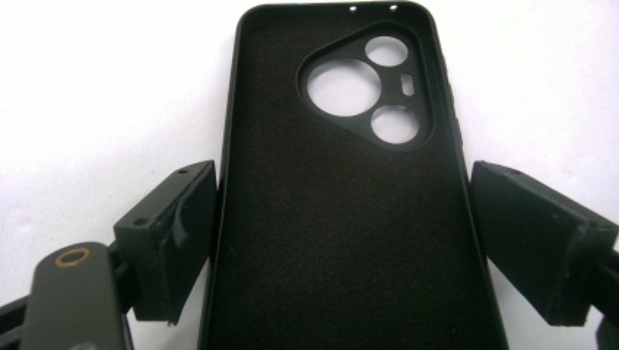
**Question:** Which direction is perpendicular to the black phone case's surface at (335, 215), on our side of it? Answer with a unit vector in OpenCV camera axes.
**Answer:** x=-0.01, y=-0.43, z=-0.90

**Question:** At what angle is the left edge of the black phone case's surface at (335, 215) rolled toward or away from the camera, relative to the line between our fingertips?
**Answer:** 0 degrees

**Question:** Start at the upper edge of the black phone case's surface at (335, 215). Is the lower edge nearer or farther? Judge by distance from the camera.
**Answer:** nearer

